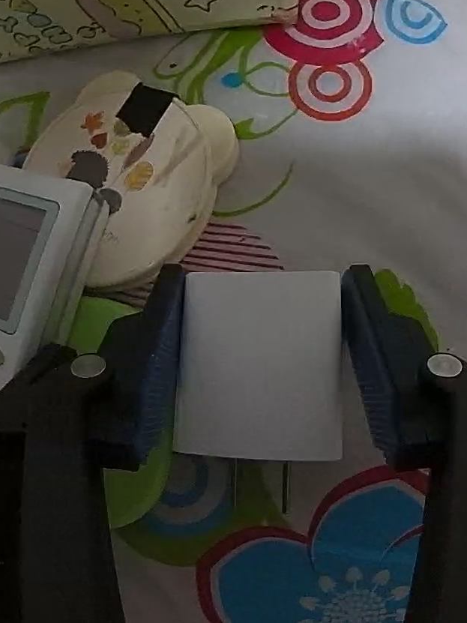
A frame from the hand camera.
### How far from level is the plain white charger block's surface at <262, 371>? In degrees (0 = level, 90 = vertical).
14°

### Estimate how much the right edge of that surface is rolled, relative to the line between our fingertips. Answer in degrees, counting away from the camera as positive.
-4

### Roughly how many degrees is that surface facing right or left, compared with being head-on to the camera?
4° left

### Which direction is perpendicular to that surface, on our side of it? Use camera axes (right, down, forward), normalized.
x=-0.13, y=0.04, z=-0.99

